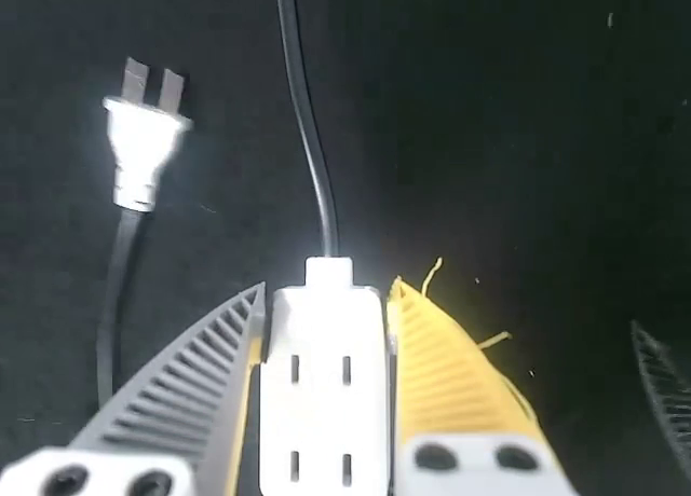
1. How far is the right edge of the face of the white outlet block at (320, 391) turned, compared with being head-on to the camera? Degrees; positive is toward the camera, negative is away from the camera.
4
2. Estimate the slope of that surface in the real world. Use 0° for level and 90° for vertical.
30 degrees
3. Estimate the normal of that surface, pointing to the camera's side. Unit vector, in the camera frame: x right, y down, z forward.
[-0.03, -0.13, -0.99]
